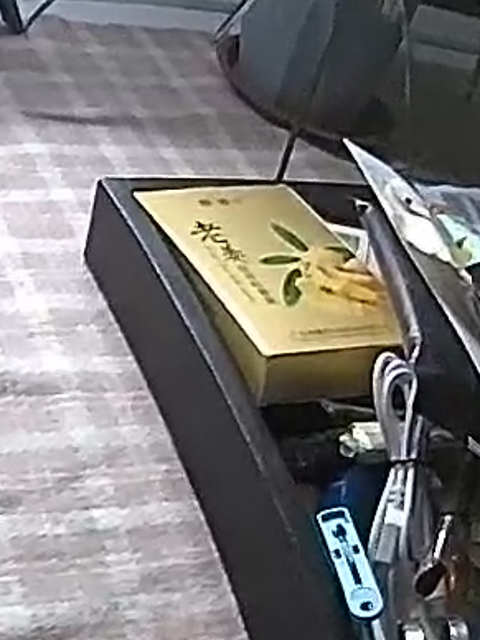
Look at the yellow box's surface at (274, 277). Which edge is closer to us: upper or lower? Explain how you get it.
Normal (right, down, forward): x=0.21, y=-0.81, z=-0.54
Result: Lower

